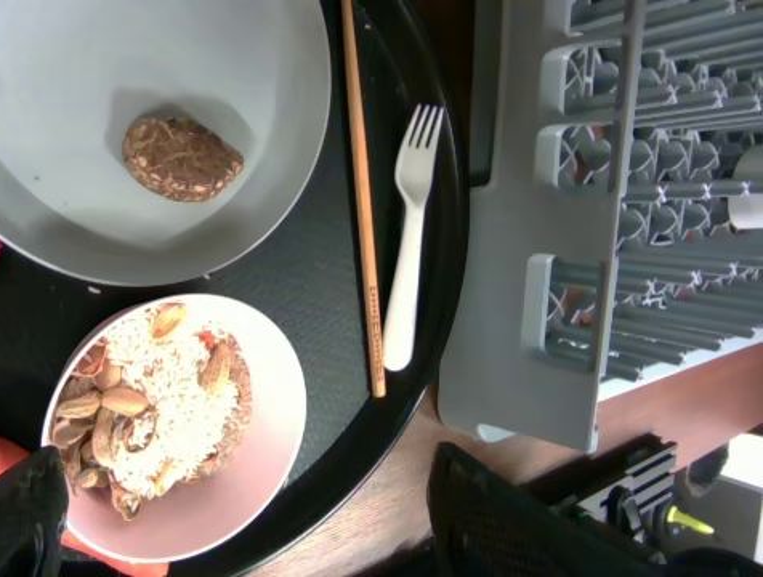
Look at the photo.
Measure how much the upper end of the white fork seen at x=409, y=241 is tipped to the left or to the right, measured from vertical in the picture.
to the right by 6°
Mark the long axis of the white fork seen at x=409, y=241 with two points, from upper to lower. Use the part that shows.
x=422, y=105 and x=396, y=370
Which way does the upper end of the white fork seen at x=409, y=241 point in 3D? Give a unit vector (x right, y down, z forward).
x=0.09, y=-0.99, z=-0.12
